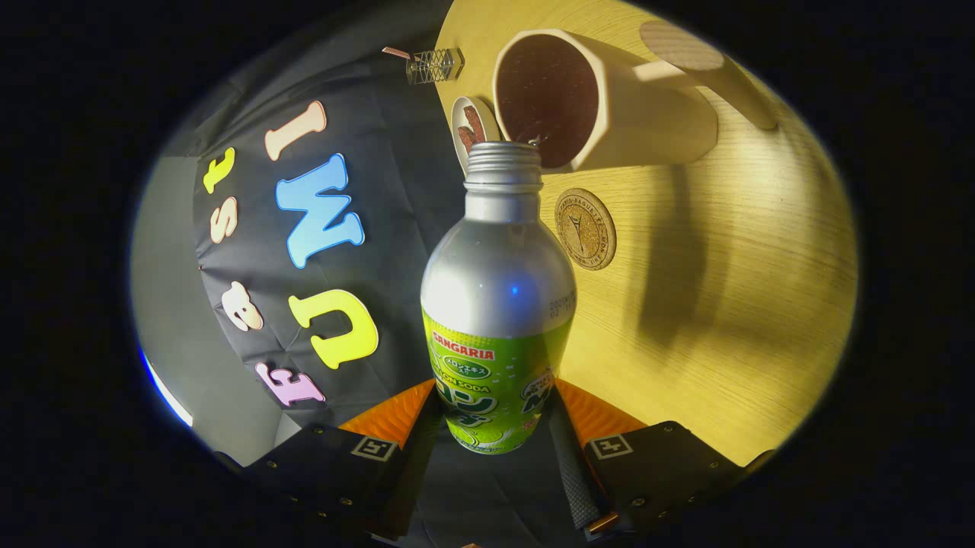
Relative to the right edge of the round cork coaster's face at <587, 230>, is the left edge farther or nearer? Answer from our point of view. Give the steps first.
Normal (right, down, forward): x=-0.89, y=0.37, z=-0.26
Result: farther
